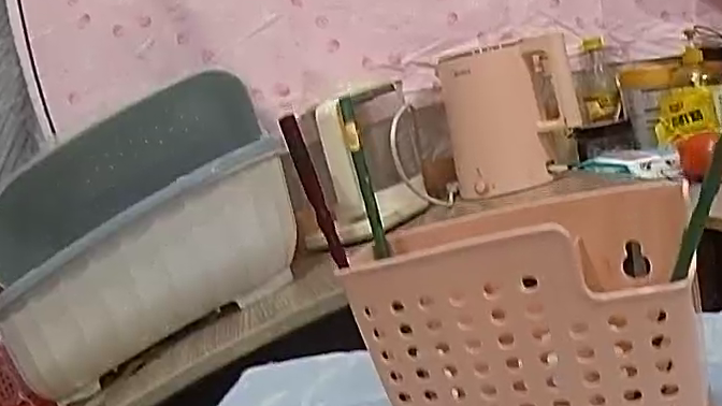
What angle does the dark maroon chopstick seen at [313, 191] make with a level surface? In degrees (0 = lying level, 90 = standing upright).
88°.
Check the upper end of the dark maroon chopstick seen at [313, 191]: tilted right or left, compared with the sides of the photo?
Left.
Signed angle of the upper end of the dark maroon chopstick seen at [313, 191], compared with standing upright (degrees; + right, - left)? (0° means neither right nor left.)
-1
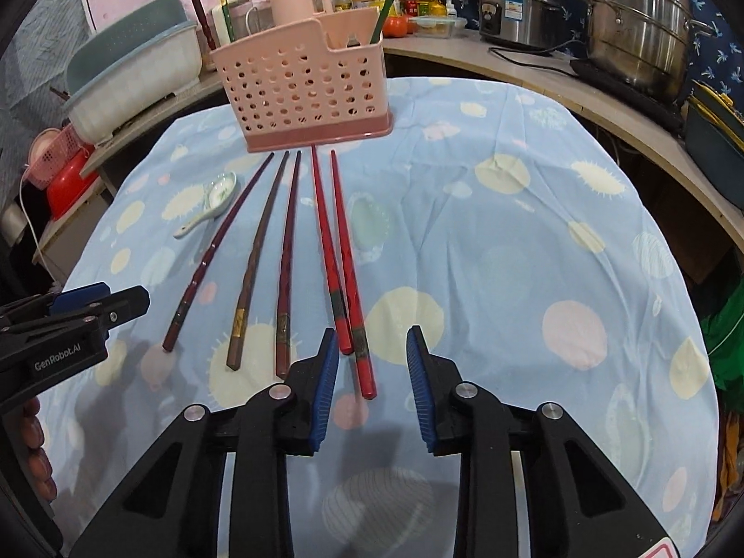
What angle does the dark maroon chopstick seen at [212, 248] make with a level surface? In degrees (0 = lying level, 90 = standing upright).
1°.
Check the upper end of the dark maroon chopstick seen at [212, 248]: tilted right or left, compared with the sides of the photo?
Right.
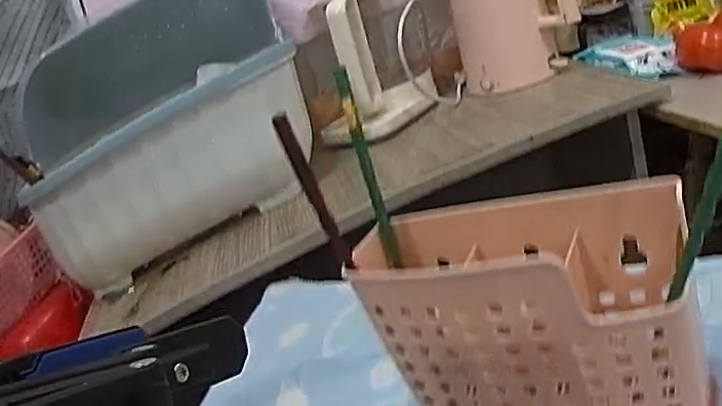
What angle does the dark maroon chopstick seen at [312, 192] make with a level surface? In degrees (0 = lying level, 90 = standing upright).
89°.
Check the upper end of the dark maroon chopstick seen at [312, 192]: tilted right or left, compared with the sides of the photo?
Left.
